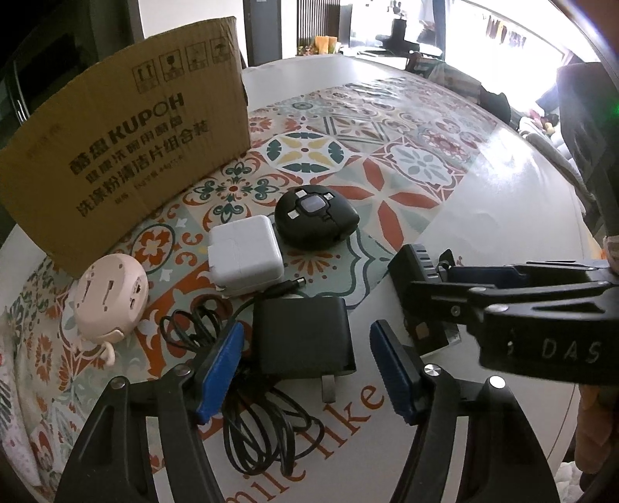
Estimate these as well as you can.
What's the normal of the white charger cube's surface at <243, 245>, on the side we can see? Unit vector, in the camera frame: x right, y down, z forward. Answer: (0.05, -0.53, -0.84)
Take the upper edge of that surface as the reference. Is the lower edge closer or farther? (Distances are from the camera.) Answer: Closer
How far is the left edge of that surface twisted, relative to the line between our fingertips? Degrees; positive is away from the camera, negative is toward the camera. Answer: -2
